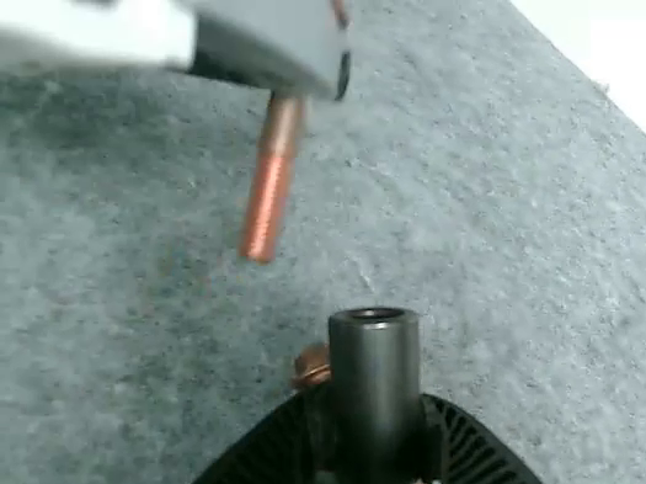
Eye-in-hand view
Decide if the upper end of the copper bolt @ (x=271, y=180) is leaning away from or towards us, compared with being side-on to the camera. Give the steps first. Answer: Ends: upper (x=287, y=93); lower (x=255, y=262)
Axis, lower to upper (right, down, forward): [0.18, -0.97, 0.15]
Result: away
